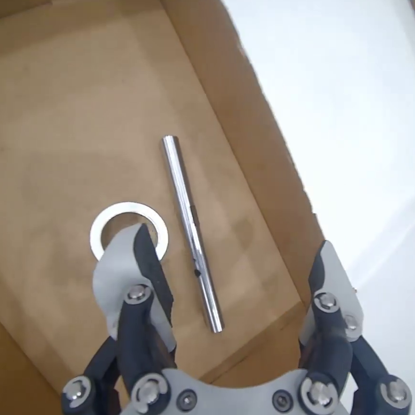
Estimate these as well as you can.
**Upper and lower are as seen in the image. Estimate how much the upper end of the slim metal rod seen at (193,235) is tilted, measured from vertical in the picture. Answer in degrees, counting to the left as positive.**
14

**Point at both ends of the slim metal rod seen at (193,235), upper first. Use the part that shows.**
(169,135) and (217,332)

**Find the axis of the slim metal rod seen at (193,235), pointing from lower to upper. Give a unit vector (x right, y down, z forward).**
(-0.23, -0.97, 0.07)

